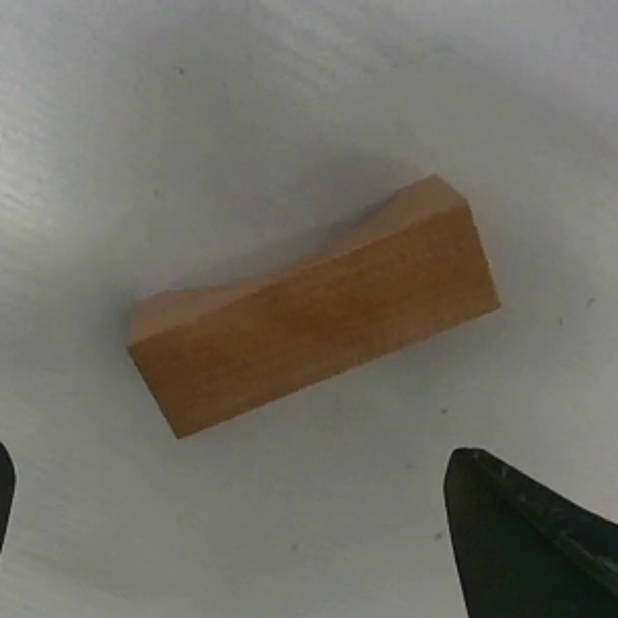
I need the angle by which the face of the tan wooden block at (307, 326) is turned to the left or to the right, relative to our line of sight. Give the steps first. Normal (right, down, forward): (0.11, 0.32, -0.94)
Result: Right by 6 deg
